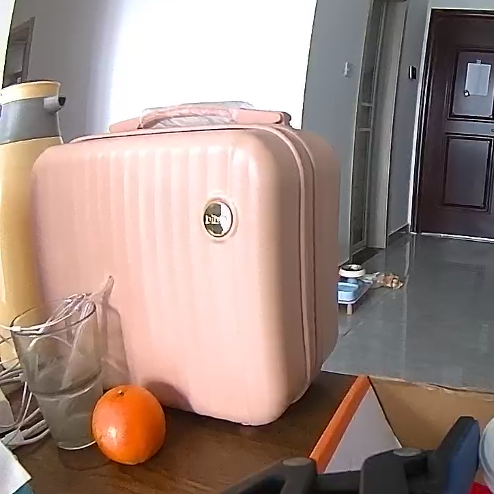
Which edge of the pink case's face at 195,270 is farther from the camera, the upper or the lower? Lower
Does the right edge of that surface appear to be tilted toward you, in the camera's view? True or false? True
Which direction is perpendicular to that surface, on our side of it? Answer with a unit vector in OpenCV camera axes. (-0.48, 0.23, -0.84)
